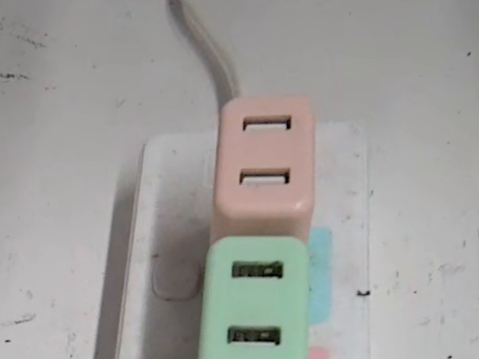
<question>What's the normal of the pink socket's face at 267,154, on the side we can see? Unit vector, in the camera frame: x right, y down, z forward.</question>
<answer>[0.01, -0.71, -0.70]</answer>
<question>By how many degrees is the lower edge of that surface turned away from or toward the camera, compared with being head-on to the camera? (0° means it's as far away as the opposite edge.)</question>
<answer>Toward by 47 degrees</answer>
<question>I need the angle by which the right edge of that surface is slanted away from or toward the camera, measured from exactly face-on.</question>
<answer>Away by 3 degrees</answer>
